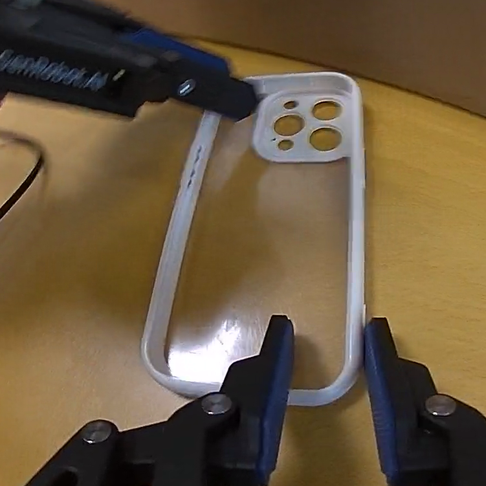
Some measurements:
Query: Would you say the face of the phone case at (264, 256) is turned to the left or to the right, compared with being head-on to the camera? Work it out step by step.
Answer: Normal (right, down, forward): x=-0.25, y=-0.49, z=-0.84
Result: to the left
